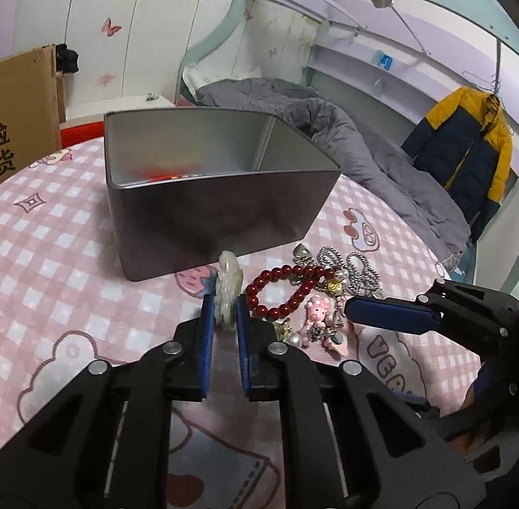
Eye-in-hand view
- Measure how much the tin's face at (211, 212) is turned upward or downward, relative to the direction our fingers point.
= Downward by 38 degrees
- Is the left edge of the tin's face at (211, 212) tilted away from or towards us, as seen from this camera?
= Towards us
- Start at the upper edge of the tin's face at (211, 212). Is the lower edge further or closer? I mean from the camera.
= Further
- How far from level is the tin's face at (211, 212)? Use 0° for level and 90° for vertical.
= 90 degrees
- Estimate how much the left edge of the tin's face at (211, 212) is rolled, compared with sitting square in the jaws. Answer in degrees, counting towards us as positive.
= 24
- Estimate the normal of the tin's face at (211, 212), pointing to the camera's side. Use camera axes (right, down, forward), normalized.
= [0.48, 0.76, -0.43]
